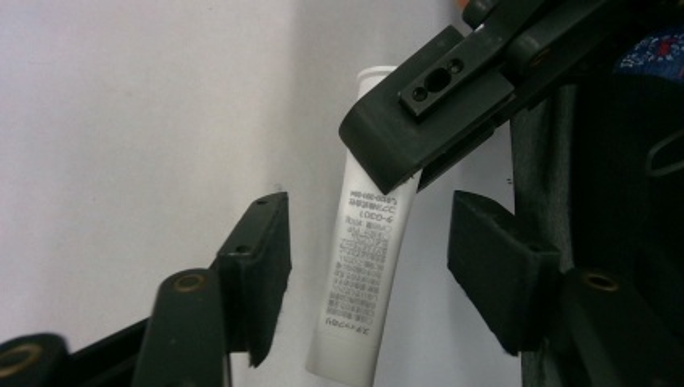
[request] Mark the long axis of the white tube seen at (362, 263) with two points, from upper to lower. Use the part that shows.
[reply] (383, 157) and (338, 382)
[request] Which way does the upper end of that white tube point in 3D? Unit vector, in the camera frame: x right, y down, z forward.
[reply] [0.19, -0.98, 0.02]
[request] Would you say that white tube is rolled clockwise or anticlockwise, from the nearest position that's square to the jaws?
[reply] clockwise
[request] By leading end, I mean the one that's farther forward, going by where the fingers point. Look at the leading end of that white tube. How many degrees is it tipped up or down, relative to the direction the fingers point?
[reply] up by 71°
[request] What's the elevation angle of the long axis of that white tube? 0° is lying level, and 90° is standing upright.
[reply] 11°
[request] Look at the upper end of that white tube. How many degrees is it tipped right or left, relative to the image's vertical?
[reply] right by 11°
